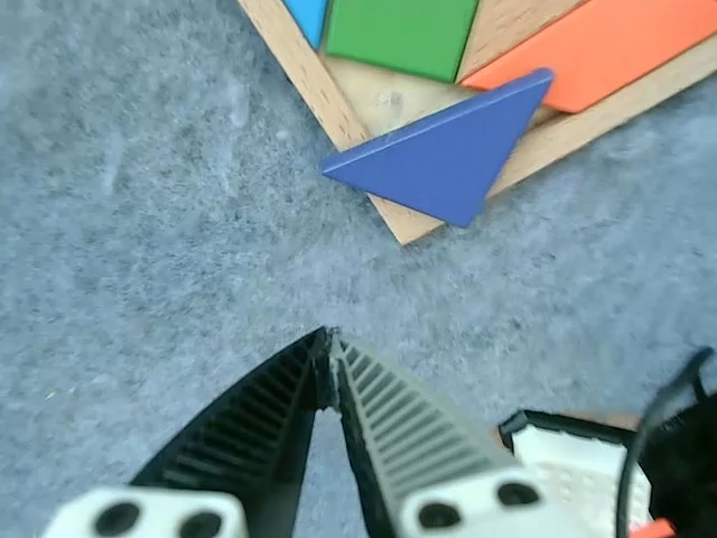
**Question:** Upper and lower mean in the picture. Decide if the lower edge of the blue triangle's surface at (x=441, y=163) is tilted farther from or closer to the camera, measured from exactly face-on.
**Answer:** farther

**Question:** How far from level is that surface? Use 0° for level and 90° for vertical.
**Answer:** 9°

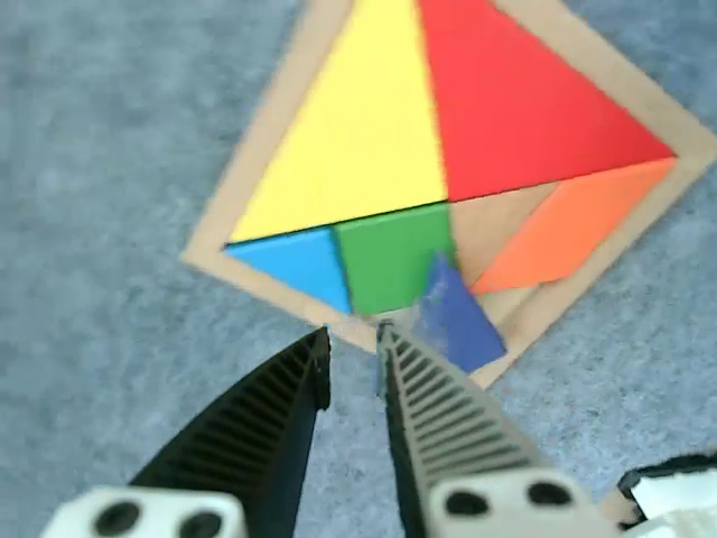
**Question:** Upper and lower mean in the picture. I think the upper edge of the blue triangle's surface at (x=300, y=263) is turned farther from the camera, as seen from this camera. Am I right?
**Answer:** no

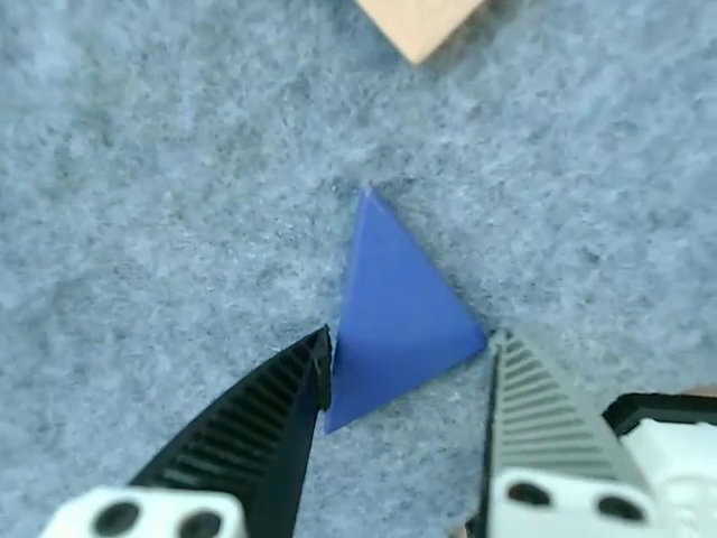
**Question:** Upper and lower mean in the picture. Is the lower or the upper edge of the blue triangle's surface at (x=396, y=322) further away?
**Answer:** lower

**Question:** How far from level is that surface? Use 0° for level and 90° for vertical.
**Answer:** 2°

